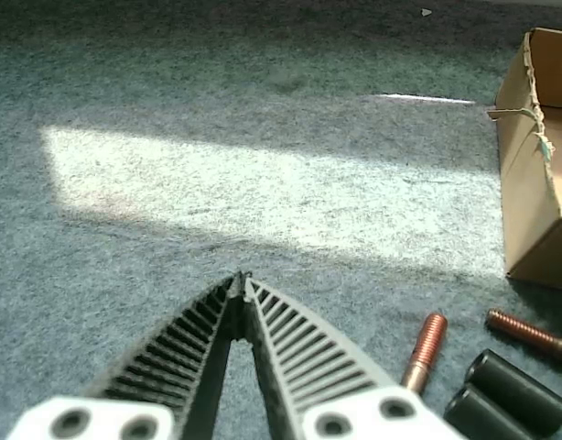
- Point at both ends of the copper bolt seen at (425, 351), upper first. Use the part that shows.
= (441, 314) and (410, 389)
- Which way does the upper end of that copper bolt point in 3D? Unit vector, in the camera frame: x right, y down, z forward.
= x=0.53, y=-0.62, z=0.58
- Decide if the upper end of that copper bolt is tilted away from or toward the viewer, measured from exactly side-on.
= away
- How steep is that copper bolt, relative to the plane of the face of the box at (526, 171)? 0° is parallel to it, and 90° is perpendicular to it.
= 18 degrees
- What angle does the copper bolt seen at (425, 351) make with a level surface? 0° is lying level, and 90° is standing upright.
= 5 degrees
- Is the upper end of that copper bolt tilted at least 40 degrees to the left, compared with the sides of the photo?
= no
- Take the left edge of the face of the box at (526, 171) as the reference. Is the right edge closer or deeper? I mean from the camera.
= closer
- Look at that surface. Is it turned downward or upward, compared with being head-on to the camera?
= up
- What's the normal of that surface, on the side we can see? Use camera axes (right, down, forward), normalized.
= x=-0.97, y=-0.17, z=0.17
